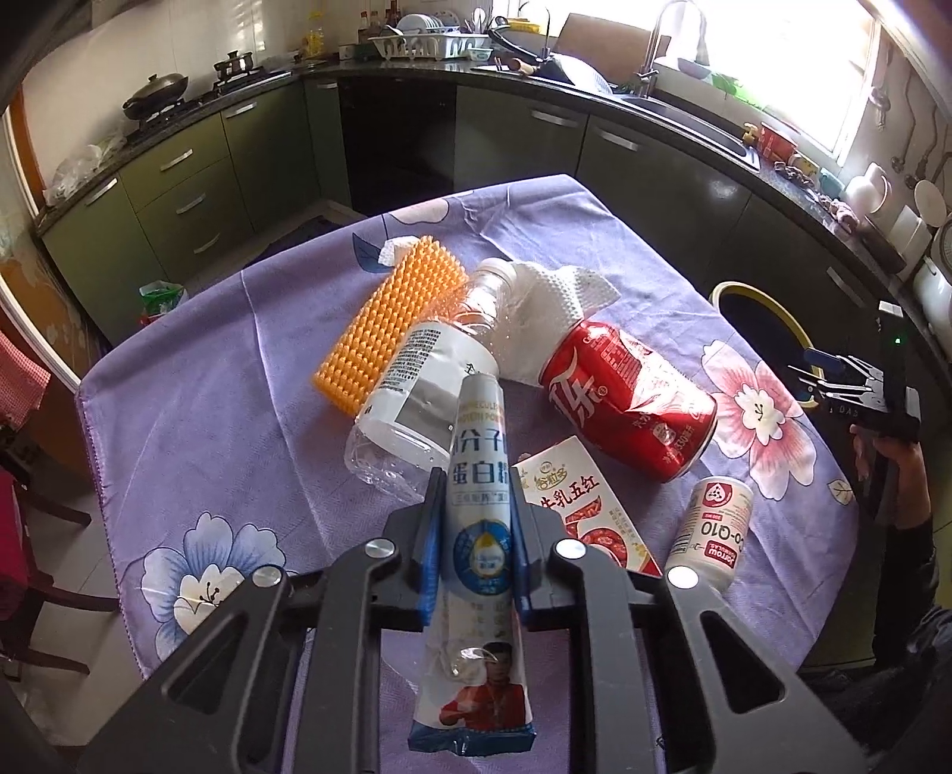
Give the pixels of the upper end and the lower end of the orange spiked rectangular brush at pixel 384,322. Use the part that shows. 443,246 and 329,401
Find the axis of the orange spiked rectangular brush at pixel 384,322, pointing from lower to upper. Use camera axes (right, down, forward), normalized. [0.45, -0.81, 0.39]
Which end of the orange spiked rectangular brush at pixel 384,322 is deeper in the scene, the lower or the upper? upper
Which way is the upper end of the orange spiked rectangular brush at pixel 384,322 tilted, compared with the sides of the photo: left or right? right
